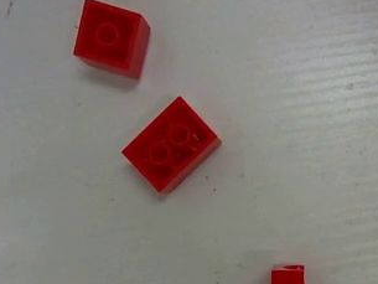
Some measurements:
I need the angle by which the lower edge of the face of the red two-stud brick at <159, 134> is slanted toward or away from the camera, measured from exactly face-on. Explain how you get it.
Normal (right, down, forward): x=-0.07, y=-0.09, z=-0.99
Result: Toward the camera by 6°
